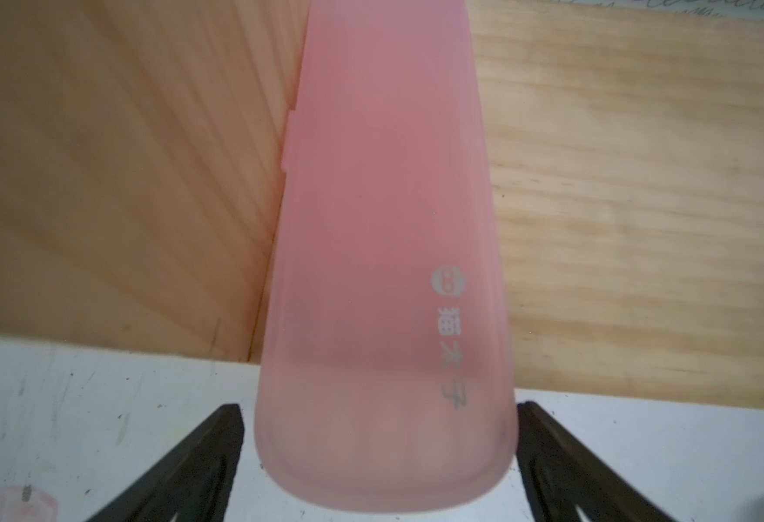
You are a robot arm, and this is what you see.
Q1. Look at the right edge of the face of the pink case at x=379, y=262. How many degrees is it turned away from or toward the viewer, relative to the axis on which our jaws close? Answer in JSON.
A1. {"direction": "away", "degrees": 1}

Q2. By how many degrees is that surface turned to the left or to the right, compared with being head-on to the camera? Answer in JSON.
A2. {"direction": "right", "degrees": 1}

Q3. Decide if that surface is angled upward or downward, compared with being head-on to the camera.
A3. Up

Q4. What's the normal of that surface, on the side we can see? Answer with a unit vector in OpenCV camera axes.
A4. (0.03, -0.33, -0.94)

